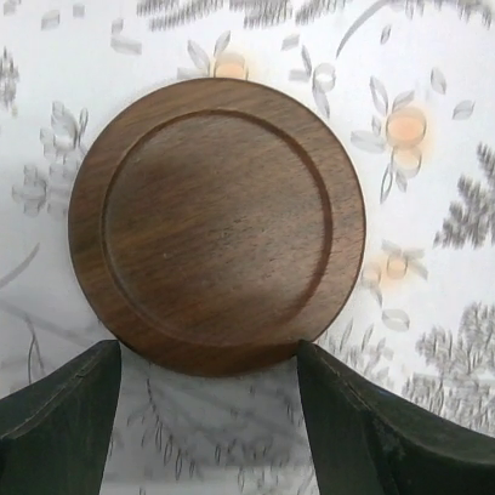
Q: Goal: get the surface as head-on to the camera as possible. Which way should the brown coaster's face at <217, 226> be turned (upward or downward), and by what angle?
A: turn it downward by 4 degrees
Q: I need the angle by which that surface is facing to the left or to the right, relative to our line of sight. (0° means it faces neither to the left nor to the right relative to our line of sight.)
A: to the right by 1 degree
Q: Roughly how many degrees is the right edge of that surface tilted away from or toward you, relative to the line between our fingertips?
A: away from me by 1 degree
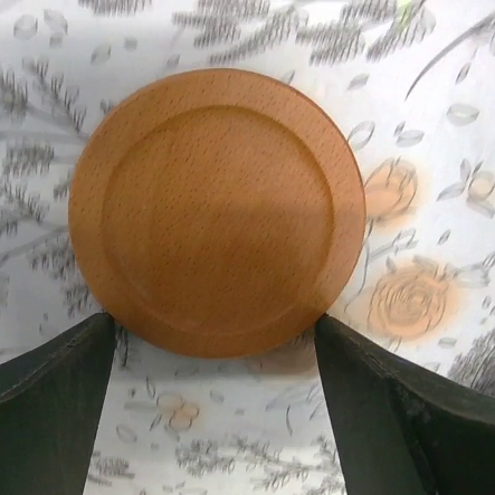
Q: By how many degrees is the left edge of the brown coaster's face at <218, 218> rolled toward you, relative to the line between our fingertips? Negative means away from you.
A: 0
